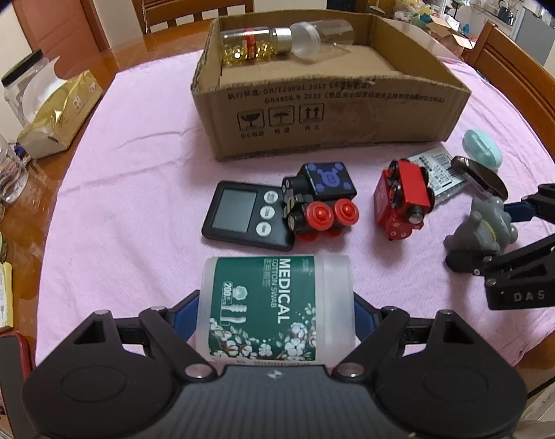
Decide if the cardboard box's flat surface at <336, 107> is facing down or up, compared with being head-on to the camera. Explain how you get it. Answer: Normal (right, down, forward): [0.14, 0.86, -0.49]
Result: Down
